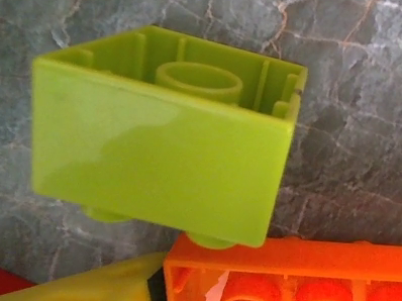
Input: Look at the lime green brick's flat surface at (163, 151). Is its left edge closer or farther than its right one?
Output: farther
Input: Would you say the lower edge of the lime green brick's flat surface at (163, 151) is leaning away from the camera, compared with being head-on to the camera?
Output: yes
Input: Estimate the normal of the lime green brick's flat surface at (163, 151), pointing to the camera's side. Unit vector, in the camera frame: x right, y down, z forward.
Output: (-0.30, 0.39, -0.87)
